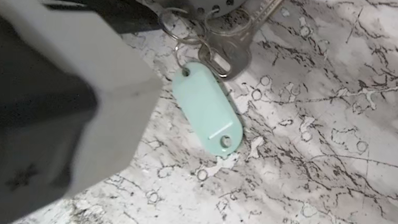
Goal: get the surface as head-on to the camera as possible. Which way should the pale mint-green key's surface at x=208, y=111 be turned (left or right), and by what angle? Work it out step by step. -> Normal (right, down, forward): [-0.37, -0.07, -0.93]
Result: turn it 20 degrees right
